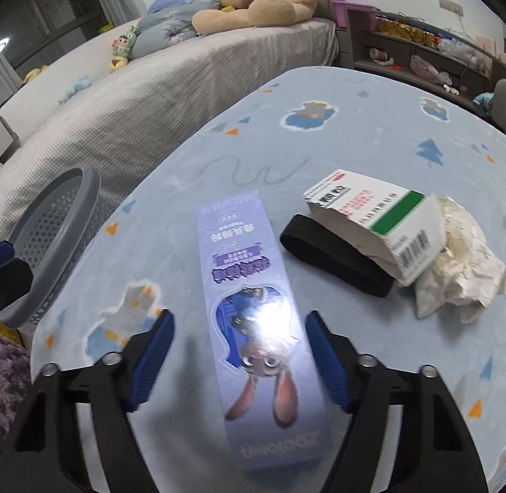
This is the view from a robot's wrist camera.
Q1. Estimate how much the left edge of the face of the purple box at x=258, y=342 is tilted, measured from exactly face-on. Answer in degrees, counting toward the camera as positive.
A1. -8

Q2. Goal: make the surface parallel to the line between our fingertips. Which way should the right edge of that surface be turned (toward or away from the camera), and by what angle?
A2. turn it away from the camera by 12 degrees

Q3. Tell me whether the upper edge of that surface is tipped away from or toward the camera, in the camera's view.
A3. away from the camera

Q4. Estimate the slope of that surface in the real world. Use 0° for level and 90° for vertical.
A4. 1 degree

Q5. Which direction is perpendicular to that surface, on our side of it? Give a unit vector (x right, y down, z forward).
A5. [-0.17, -0.53, -0.83]

